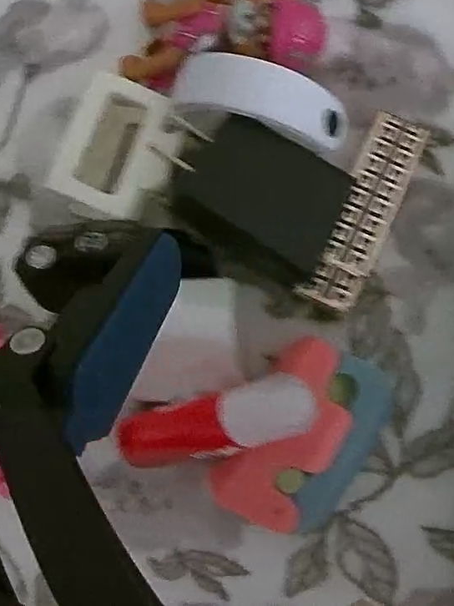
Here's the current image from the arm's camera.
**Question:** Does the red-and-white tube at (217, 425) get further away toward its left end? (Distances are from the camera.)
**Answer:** Yep.

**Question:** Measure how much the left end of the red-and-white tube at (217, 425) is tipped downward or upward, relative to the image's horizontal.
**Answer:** Downward by 15 deg.

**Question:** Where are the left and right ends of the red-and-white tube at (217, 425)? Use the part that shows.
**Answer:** (118, 448) and (314, 395)

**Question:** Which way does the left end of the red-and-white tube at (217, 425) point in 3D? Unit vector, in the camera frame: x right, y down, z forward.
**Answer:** (-0.83, 0.36, 0.43)

